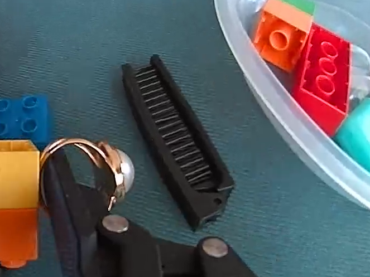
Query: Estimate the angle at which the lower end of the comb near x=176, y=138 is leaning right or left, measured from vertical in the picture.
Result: 27 degrees right
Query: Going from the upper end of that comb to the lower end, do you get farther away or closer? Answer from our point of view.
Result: closer
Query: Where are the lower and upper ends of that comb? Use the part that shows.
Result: x=213, y=220 and x=133, y=58
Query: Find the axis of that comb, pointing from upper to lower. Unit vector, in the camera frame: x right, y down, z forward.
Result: (0.43, 0.77, -0.48)
